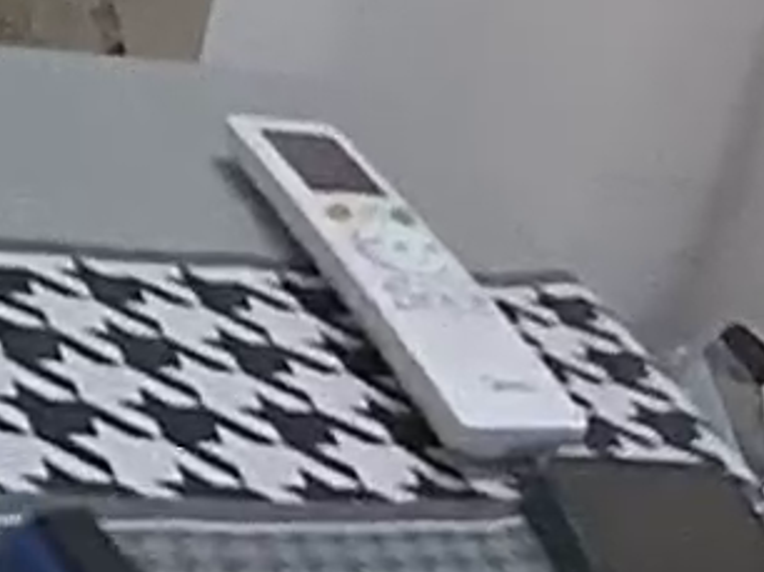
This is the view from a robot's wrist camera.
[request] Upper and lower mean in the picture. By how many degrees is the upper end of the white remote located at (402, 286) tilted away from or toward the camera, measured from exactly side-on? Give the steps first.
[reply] Ends: upper (244, 103); lower (550, 474)
Axis, lower to upper (right, down, forward): (-0.46, -0.51, 0.72)
Result: 47° away
